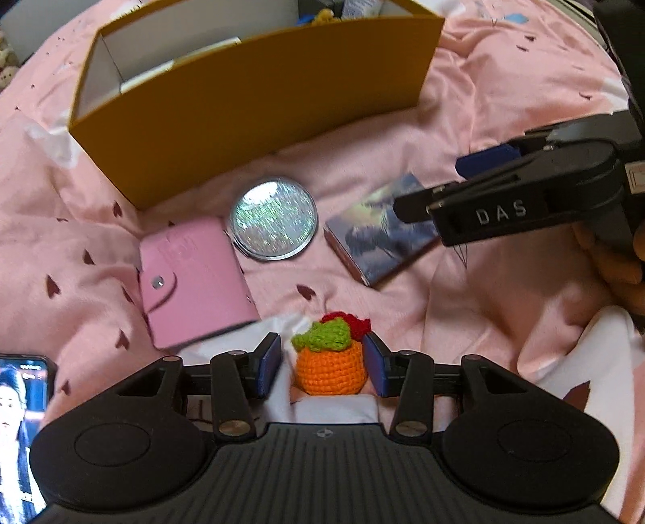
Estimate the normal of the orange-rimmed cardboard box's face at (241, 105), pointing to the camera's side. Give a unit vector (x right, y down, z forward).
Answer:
(0.44, 0.85, -0.30)
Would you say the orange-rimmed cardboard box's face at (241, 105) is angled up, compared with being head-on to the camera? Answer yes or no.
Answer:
No.
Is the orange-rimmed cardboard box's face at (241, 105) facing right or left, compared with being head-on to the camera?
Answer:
Right.
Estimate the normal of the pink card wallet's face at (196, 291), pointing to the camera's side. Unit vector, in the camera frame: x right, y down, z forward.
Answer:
(0.09, -0.60, -0.79)
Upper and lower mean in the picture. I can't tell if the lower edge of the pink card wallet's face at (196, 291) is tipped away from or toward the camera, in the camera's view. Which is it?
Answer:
Toward the camera.
